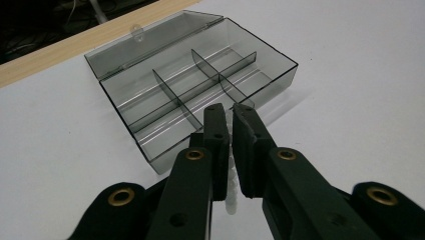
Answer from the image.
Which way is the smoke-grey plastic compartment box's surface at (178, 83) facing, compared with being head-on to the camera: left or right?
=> left
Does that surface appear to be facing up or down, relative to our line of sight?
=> up
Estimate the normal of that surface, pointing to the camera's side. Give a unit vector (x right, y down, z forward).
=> [-0.08, -0.56, -0.82]
